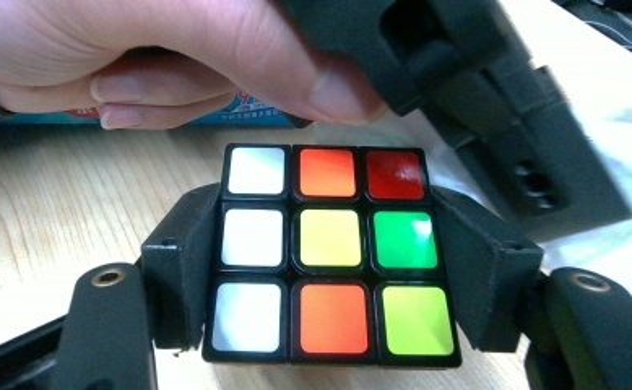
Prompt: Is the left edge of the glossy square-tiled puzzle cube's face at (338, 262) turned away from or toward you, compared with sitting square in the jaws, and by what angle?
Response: 0°.

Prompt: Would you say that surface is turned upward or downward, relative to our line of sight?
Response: Up.

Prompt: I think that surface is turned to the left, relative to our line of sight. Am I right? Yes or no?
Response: No.

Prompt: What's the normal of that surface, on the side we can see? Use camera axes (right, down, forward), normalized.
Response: [0.07, -0.45, -0.89]

